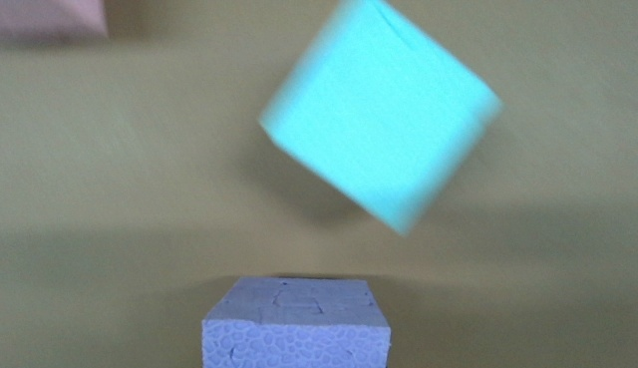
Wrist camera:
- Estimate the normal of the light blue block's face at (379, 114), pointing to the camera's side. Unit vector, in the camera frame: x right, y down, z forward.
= x=0.00, y=0.02, z=-1.00
